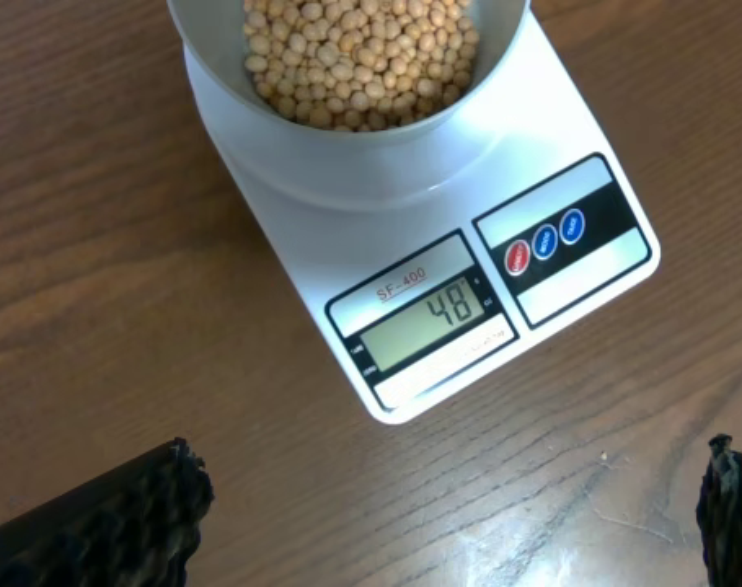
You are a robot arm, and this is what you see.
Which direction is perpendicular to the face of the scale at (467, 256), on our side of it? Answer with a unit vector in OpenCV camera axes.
x=-0.02, y=0.01, z=-1.00
